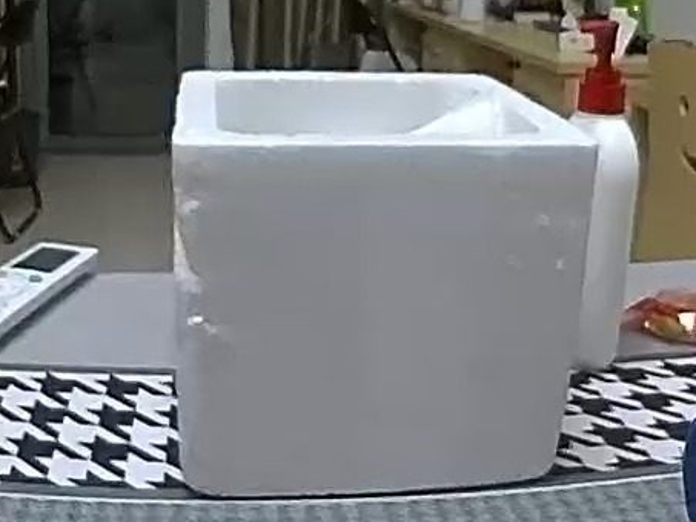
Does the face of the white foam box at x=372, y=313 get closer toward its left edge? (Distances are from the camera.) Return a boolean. True
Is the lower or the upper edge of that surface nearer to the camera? Upper
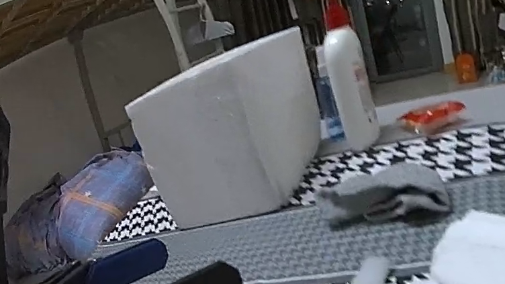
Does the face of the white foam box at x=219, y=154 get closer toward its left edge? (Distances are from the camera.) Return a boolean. False
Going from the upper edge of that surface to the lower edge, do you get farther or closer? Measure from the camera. Farther
